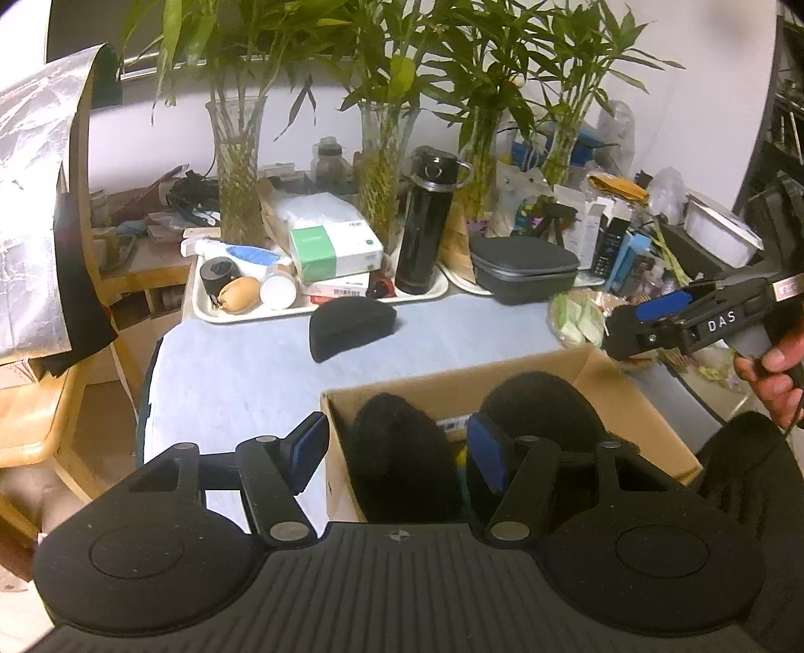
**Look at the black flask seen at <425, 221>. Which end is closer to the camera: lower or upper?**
upper

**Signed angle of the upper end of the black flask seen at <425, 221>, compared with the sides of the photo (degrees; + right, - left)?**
14

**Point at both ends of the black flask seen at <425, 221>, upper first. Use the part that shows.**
<443, 150> and <408, 293>

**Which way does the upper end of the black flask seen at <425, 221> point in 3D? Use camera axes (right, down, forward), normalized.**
(0.19, -0.76, -0.62)

